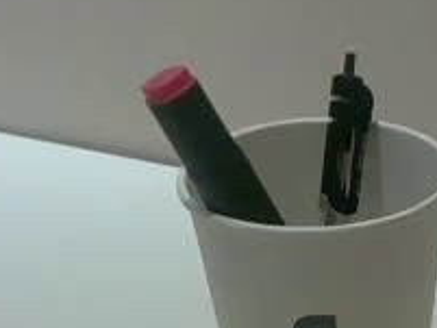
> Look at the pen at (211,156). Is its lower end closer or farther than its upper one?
farther
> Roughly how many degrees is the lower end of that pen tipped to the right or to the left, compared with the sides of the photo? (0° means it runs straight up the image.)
35 degrees right
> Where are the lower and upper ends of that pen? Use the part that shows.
(266,234) and (155,75)
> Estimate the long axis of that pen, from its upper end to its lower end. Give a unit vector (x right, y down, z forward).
(0.49, 0.73, 0.47)
